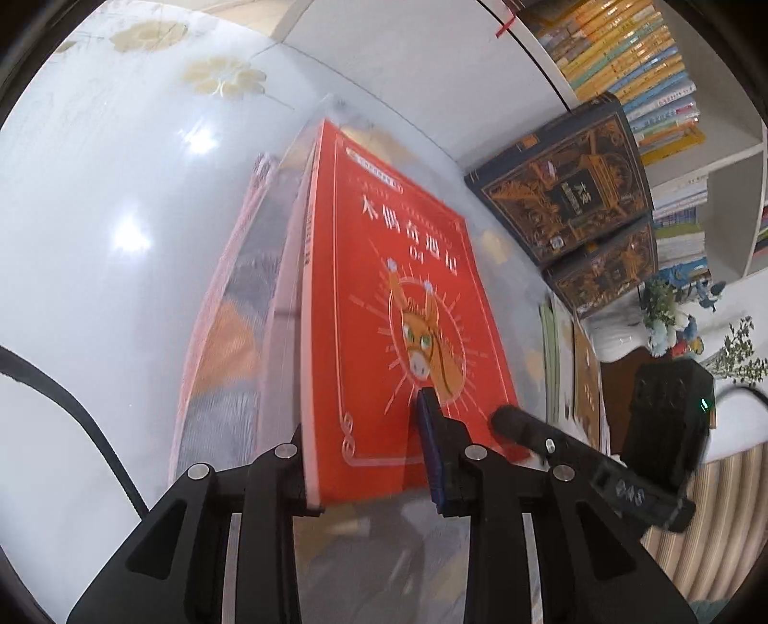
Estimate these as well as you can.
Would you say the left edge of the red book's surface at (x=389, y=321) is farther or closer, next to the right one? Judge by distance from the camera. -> Closer.
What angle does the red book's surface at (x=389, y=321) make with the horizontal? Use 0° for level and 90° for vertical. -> 9 deg.
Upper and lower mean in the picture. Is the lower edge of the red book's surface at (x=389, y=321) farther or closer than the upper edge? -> Closer.
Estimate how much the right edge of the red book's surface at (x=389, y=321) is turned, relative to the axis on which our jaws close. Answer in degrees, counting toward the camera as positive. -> -41
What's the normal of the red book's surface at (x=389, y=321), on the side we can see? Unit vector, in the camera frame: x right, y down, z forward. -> (0.67, -0.42, -0.61)
